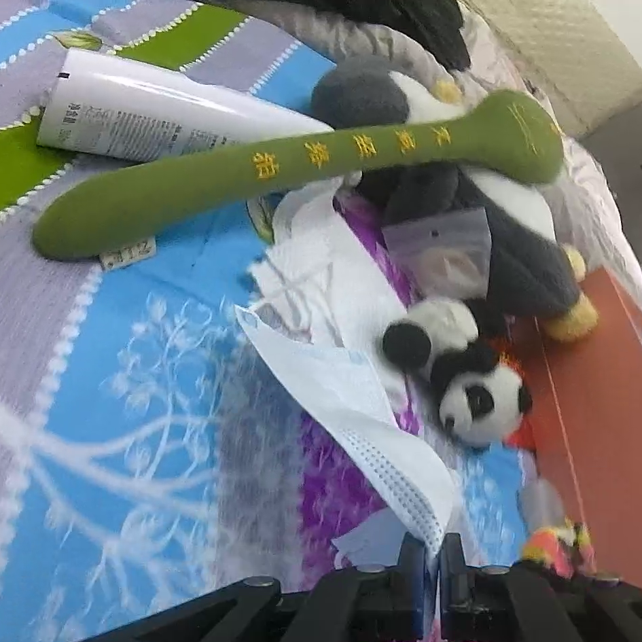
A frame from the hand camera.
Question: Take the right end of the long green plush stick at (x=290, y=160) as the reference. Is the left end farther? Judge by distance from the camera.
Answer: nope

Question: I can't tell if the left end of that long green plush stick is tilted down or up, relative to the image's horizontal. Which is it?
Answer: down

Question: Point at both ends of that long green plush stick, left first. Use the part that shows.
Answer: (x=33, y=244) and (x=560, y=132)

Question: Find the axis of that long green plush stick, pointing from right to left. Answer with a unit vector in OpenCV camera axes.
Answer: (-0.77, 0.35, -0.54)

